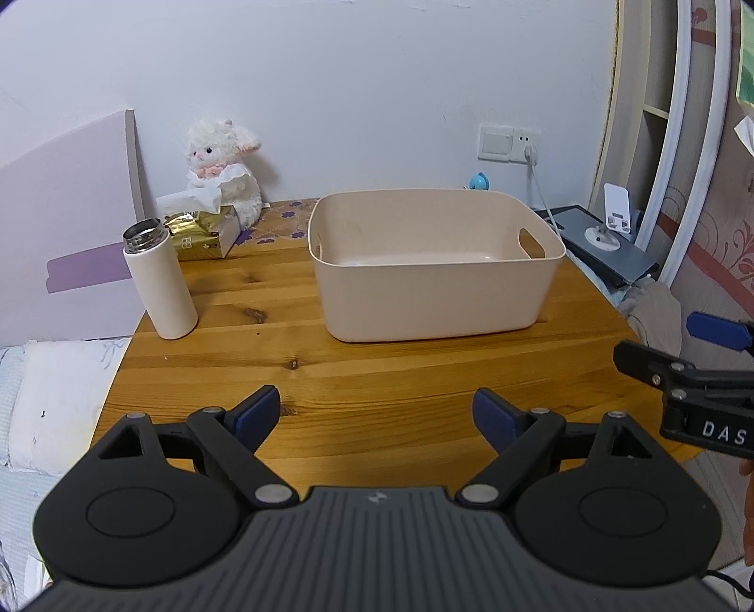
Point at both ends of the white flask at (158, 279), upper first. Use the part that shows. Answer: (141, 221) and (180, 337)
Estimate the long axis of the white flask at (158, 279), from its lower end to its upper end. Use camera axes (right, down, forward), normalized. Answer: (0.03, -0.79, -0.61)
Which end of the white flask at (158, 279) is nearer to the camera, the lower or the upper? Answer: upper
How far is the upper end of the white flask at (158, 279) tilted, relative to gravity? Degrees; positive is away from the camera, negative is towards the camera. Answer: 0
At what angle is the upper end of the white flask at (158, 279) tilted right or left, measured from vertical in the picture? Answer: 19 degrees left
